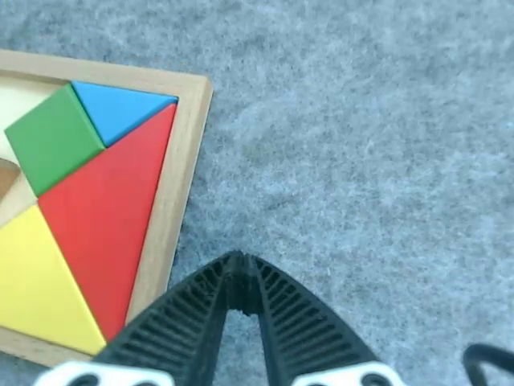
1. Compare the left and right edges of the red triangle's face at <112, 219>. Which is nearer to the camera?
the right edge
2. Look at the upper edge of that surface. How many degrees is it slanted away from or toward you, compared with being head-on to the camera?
away from me by 5°
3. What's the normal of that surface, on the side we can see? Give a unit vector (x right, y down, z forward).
(-0.16, -0.14, -0.98)
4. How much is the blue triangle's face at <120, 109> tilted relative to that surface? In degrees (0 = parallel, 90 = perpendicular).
1°
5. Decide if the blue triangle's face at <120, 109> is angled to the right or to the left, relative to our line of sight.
to the left
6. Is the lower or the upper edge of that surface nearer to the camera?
the lower edge
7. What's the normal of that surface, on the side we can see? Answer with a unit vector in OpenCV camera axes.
(-0.17, -0.16, -0.97)
